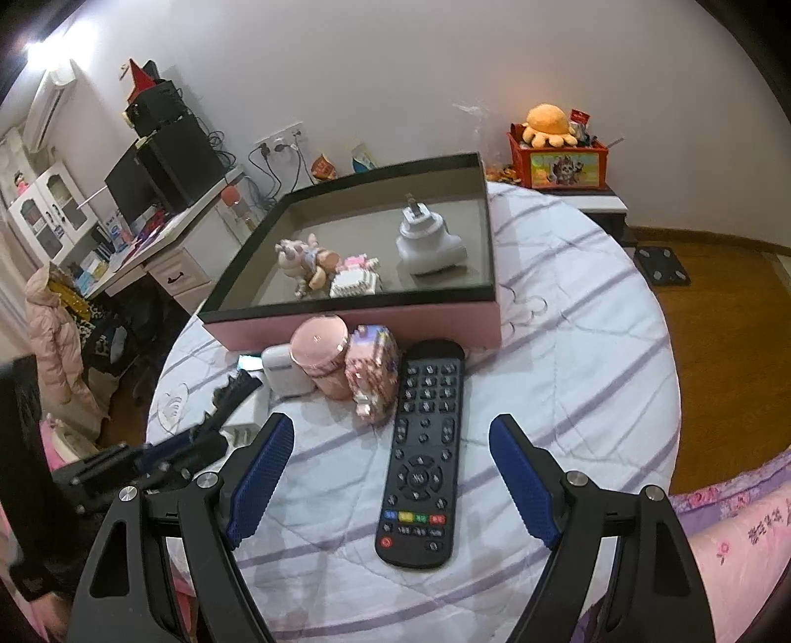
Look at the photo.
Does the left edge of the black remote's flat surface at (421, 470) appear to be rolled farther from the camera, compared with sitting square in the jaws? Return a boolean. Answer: true
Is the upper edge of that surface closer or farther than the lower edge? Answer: farther
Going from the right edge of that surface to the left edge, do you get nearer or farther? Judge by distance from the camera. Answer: farther
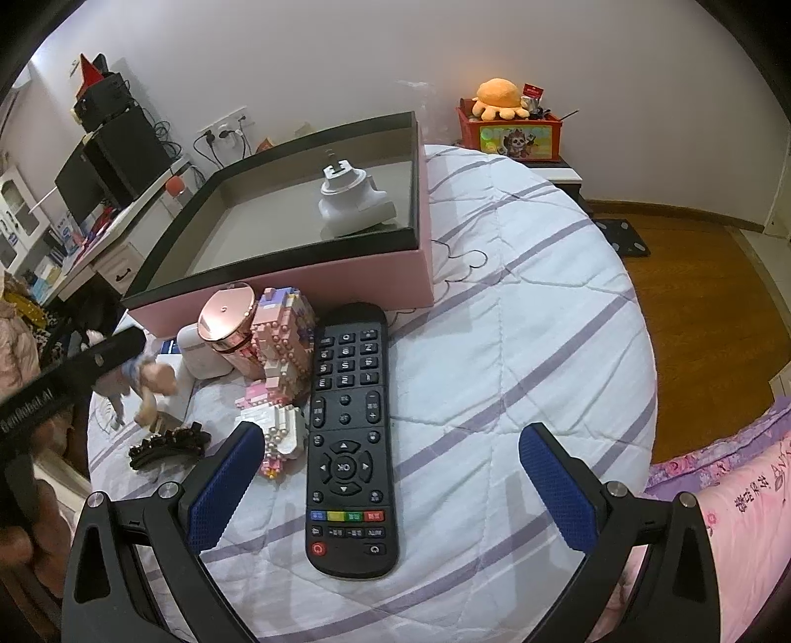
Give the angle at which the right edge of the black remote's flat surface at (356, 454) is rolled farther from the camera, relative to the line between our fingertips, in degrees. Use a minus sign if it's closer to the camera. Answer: -14
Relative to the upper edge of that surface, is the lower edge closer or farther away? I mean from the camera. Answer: closer
